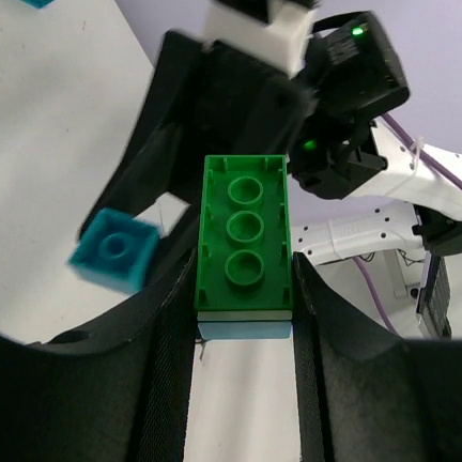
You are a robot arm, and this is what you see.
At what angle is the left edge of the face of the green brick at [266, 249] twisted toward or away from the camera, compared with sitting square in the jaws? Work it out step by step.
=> Normal (right, down, forward): x=-0.04, y=-0.61, z=-0.79
Line between the fingertips: x=1.00, y=0.01, z=-0.09
Result: toward by 1°
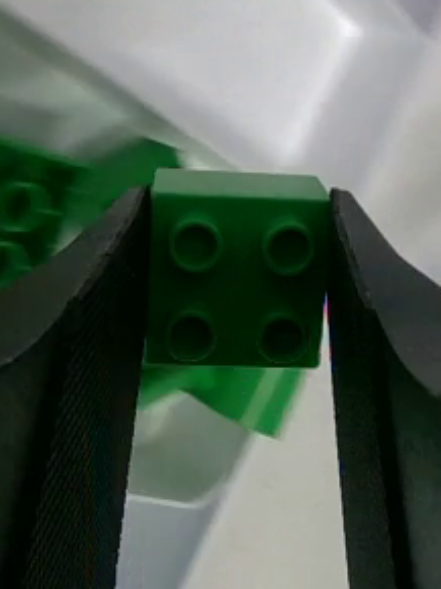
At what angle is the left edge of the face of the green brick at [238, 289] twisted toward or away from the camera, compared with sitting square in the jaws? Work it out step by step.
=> Normal (right, down, forward): x=0.01, y=0.33, z=-0.94
Line between the fingertips: x=1.00, y=0.02, z=-0.07
Result: toward by 5°
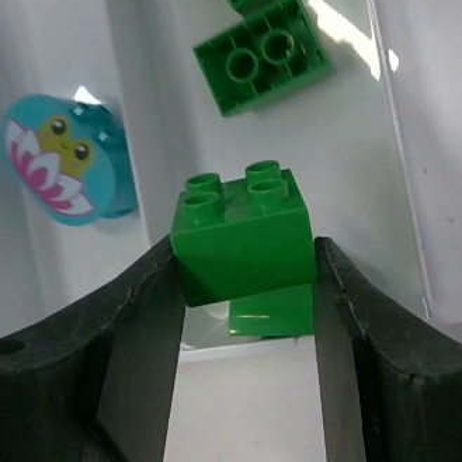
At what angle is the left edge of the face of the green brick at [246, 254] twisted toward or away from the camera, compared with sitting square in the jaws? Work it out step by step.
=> Normal (right, down, forward): x=0.00, y=0.37, z=-0.93
Line between the fingertips: x=1.00, y=0.00, z=-0.08
Result: toward by 5°
